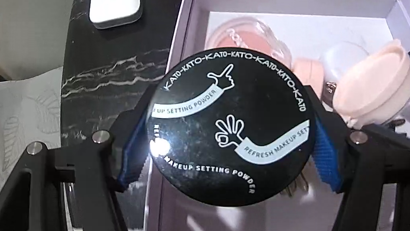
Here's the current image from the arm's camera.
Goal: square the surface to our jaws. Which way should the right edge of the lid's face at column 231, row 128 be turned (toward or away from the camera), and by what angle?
0°
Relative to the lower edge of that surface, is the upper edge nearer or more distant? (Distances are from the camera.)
more distant
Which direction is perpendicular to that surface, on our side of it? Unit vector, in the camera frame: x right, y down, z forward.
[-0.08, -0.27, -0.96]
